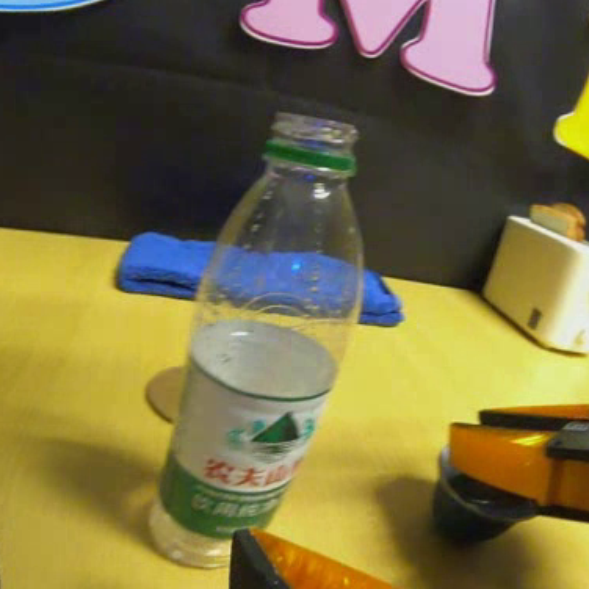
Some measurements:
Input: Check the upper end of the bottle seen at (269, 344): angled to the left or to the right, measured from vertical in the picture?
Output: right
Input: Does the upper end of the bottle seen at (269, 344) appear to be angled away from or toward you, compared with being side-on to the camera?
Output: toward
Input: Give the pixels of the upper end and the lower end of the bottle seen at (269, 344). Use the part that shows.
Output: (311, 116) and (200, 567)
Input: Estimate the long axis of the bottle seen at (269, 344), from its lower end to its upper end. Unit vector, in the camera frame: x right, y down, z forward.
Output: x=0.19, y=-0.95, z=-0.24
